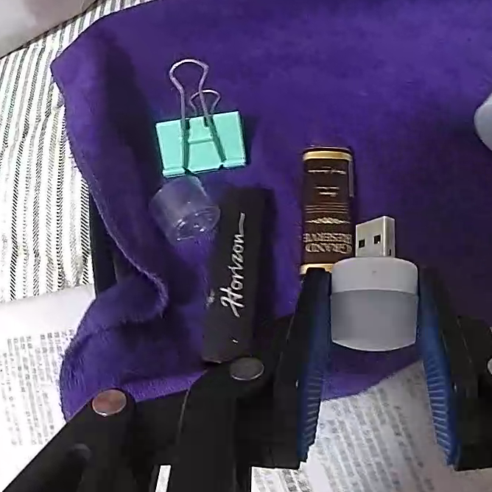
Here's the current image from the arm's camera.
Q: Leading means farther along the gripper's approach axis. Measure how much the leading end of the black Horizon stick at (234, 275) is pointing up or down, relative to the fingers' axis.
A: 36 deg up
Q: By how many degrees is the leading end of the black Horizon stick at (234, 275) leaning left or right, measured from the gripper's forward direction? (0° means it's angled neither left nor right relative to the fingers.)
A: 0 deg
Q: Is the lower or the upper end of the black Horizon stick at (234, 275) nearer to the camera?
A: the lower end
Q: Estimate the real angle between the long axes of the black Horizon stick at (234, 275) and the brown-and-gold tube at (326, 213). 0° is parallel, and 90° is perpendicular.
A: 7 deg
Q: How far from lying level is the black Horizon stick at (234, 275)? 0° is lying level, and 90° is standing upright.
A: 7 deg
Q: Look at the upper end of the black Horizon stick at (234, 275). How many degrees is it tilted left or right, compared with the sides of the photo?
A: 9 deg right
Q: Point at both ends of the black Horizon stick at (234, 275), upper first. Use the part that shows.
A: (249, 186) and (222, 364)
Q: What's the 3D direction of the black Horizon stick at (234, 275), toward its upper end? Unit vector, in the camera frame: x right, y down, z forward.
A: (0.14, -0.87, 0.46)
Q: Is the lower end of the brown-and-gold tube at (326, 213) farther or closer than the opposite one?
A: closer
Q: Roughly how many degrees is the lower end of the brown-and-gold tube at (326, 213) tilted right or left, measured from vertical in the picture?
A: 2 deg left
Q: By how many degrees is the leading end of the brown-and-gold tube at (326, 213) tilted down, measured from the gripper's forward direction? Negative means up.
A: -42
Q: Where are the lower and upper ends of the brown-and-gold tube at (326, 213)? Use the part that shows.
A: (325, 278) and (328, 147)
